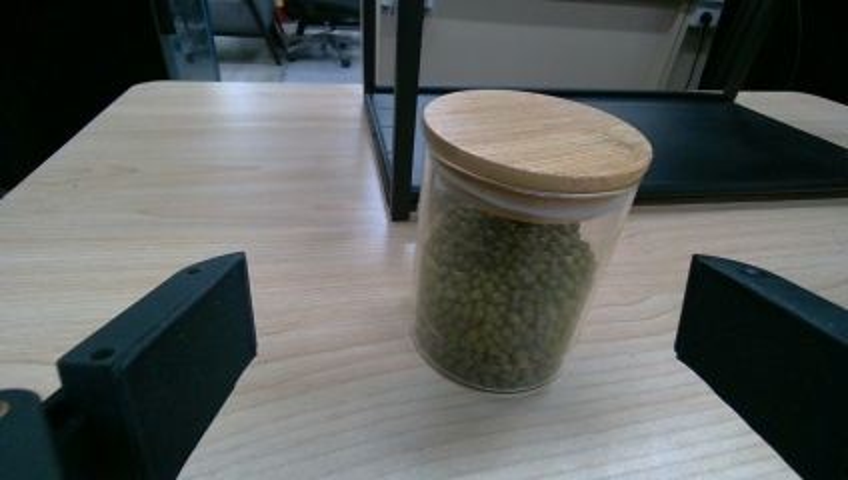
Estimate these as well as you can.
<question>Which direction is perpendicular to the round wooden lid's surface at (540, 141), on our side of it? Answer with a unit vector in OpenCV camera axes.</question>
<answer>x=0.09, y=-0.81, z=-0.58</answer>
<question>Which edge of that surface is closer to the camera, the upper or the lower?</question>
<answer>the lower edge</answer>
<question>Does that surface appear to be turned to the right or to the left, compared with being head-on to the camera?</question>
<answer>to the right</answer>
